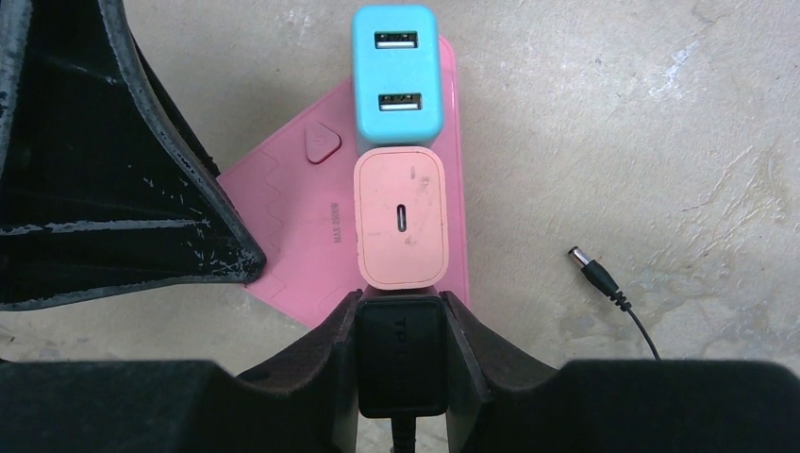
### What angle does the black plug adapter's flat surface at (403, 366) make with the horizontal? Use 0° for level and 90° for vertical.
8 degrees

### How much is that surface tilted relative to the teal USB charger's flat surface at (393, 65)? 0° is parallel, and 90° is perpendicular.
1 degree

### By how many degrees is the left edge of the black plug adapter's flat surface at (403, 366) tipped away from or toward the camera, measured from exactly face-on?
2 degrees toward

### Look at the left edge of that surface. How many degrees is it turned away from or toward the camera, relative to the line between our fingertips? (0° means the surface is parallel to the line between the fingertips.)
2 degrees toward

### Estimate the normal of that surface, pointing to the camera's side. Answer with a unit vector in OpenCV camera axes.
[0.02, -0.01, -1.00]

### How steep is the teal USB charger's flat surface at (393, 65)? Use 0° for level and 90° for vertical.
9 degrees

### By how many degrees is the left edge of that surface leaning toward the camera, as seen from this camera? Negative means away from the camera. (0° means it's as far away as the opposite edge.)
2

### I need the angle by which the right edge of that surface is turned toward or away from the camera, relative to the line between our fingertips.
4 degrees away

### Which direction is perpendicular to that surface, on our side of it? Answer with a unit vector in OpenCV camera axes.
[0.05, 0.00, -1.00]

